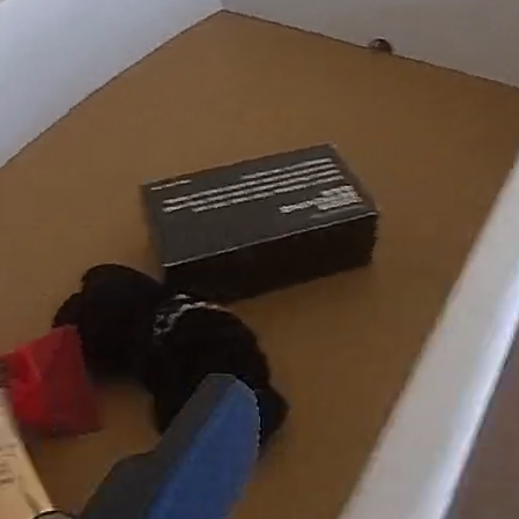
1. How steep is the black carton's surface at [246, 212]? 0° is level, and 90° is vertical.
1°
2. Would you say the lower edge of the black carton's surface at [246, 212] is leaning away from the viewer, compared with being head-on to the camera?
No
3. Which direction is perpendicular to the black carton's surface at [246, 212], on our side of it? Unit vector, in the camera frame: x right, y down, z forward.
x=-0.06, y=-0.70, z=-0.71
